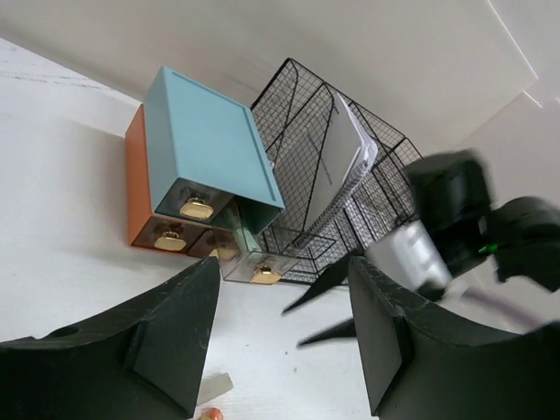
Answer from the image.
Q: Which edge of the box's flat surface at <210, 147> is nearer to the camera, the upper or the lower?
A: Lower
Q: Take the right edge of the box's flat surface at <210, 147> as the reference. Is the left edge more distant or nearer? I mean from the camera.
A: Nearer
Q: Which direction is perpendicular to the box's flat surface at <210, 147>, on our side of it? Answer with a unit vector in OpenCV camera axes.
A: (0.61, -0.60, -0.51)
